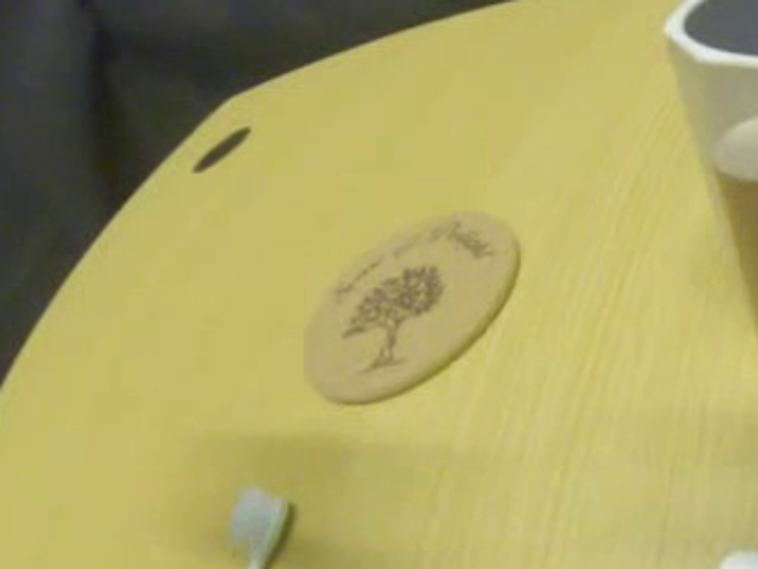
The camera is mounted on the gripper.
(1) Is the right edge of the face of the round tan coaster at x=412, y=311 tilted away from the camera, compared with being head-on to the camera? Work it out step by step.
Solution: Normal (right, down, forward): x=-0.54, y=-0.63, z=-0.56
Result: No
